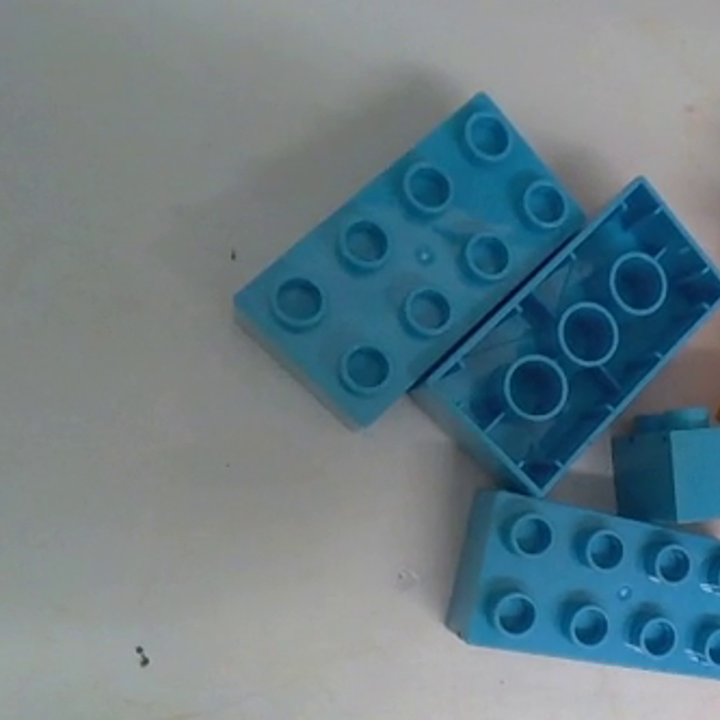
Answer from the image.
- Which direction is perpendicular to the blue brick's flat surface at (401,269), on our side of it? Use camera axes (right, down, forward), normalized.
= (0.11, -0.12, -0.99)
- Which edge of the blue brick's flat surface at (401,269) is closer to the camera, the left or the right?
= The left edge.
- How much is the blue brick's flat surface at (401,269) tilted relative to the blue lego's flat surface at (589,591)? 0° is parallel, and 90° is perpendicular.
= 1 degree.
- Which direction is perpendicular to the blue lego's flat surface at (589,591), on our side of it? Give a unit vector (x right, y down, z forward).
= (0.12, -0.11, -0.99)
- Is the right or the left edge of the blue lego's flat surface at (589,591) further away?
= The right edge.
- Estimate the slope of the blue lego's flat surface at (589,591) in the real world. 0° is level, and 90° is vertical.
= 1 degree.
